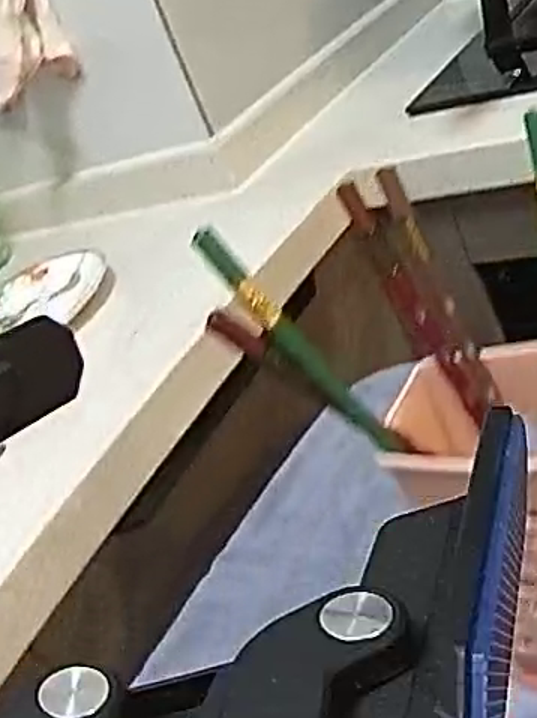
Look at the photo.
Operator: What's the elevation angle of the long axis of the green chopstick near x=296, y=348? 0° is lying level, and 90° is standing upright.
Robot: 75°.
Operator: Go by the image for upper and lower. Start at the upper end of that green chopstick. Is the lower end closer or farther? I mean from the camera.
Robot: Farther.
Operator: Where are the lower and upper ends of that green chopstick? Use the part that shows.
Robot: x=400, y=460 and x=197, y=232
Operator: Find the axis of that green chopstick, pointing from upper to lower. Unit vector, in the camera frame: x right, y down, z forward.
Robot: [0.65, 0.70, 0.29]
